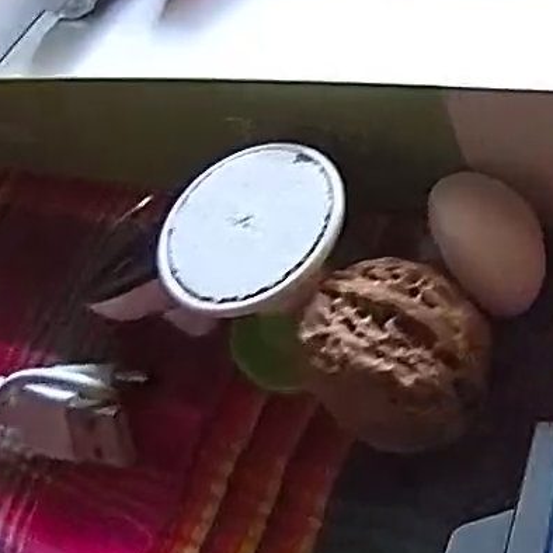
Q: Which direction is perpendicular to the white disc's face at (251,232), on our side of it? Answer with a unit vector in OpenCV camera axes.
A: [-0.41, -0.55, -0.73]
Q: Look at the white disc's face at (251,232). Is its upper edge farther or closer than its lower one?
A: farther
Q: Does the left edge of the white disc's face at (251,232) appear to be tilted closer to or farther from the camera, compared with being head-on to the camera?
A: farther
